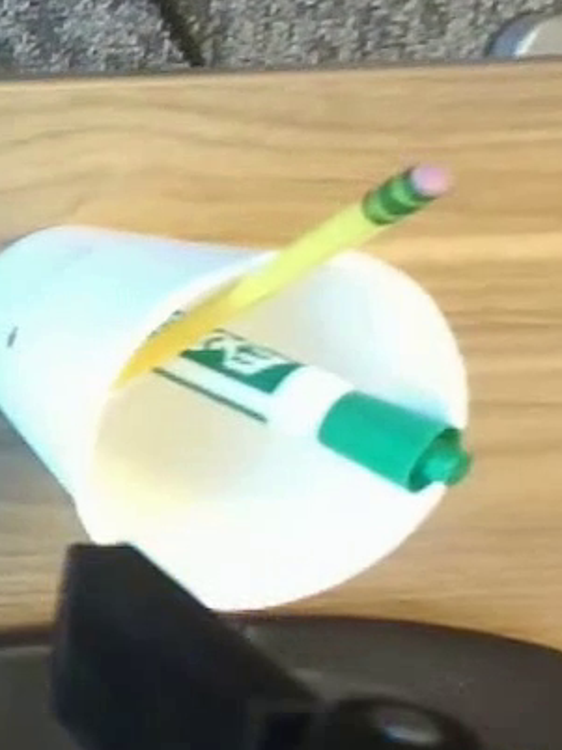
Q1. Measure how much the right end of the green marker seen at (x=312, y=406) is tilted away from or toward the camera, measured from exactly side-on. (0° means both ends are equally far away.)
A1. 26° toward.

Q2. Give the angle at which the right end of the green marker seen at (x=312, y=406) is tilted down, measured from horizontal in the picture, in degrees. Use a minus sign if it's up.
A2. 25

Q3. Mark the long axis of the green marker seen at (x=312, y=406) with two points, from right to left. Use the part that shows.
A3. (x=464, y=476) and (x=173, y=342)

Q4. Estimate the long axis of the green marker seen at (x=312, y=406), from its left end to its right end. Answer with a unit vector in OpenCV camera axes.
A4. [0.79, 0.42, -0.45]

